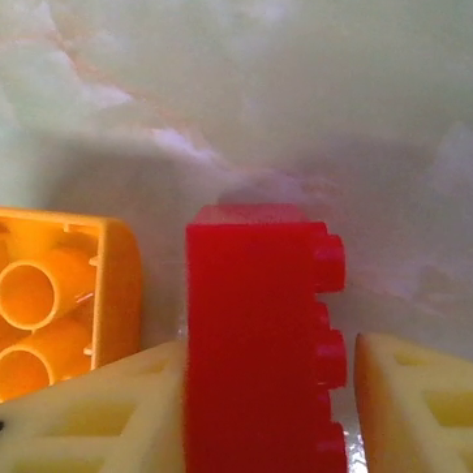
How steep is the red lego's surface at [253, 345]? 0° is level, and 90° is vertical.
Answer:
10 degrees
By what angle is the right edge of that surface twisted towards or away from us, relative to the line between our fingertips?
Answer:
away from us by 1 degree
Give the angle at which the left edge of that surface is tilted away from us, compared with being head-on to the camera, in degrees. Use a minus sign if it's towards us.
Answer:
2
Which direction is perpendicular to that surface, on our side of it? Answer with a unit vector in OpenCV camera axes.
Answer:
[-0.07, 0.06, -1.00]
